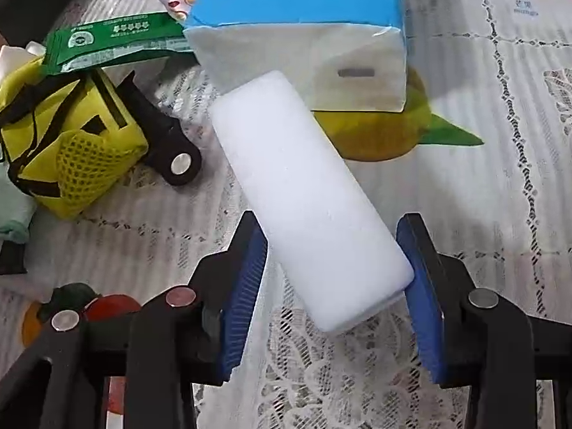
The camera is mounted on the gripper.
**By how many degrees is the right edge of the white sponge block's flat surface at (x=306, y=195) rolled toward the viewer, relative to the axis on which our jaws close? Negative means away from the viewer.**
10

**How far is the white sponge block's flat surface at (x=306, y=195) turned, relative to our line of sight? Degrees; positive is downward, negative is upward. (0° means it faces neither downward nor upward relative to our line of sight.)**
-19

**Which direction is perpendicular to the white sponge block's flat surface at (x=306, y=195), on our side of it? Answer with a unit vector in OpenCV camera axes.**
x=-0.28, y=-0.27, z=-0.92

